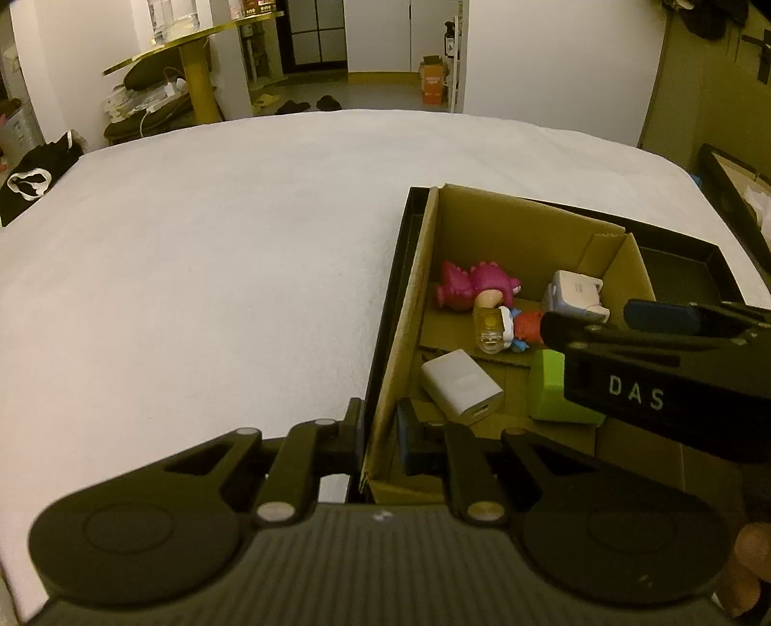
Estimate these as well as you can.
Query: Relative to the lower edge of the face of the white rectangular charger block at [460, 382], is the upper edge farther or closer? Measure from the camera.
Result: Farther
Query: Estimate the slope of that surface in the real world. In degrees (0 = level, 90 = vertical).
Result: 9 deg
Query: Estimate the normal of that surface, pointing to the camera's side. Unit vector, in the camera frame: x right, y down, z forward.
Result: (0.00, -0.75, -0.66)
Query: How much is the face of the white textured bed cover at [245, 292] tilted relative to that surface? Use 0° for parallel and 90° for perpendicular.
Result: 9 deg
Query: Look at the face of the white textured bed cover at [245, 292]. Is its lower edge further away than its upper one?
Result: No
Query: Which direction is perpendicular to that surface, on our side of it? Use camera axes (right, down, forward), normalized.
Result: (-0.02, -0.64, -0.77)
